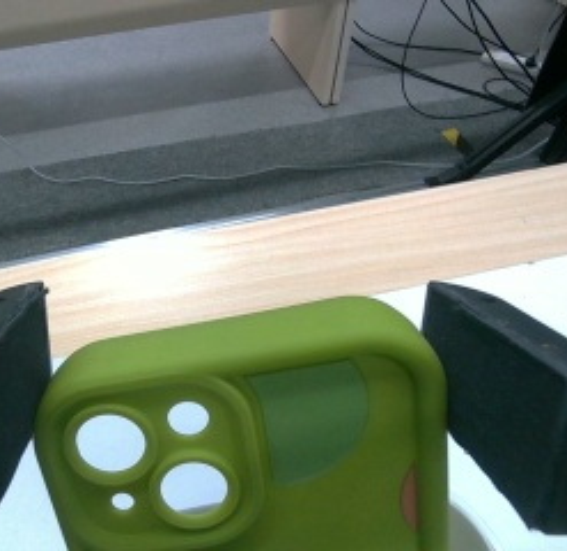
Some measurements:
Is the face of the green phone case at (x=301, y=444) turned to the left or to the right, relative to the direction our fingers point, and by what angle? to the left by 1 deg
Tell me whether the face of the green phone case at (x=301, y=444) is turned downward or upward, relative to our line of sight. downward
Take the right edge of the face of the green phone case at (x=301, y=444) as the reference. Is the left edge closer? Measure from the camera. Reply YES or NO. YES
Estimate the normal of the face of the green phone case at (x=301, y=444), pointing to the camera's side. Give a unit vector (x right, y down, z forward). x=0.16, y=0.21, z=-0.96
